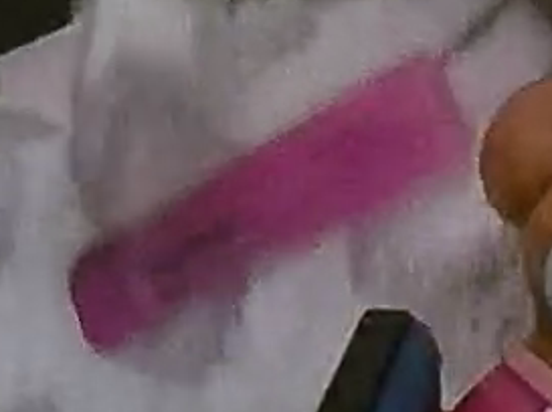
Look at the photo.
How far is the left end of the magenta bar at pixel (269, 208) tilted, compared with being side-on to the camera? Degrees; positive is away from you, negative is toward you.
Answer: 28
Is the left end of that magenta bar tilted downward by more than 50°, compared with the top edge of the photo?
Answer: no
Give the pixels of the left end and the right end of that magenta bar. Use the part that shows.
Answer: (74, 321) and (465, 95)
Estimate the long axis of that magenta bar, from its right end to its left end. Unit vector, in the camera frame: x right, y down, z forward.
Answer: x=-0.77, y=0.45, z=0.46
